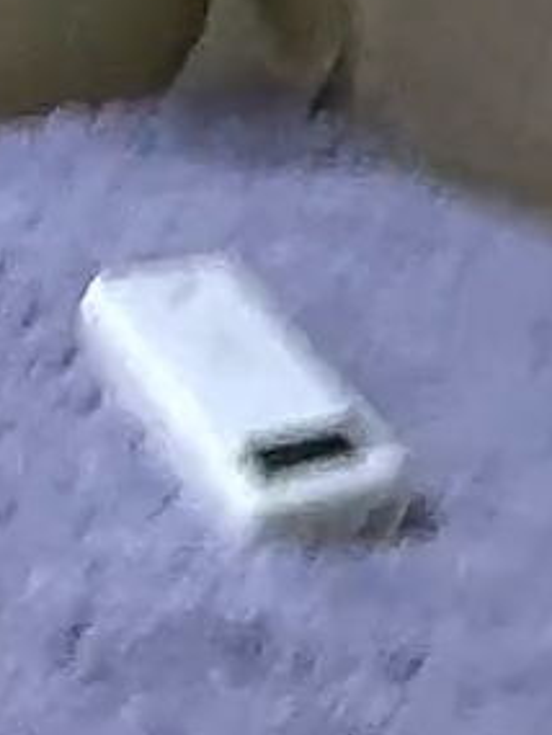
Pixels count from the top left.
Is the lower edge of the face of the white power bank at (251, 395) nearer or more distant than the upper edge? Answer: nearer
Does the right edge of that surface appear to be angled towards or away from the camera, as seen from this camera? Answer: away
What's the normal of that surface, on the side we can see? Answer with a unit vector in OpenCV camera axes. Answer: (0.15, -0.82, -0.55)
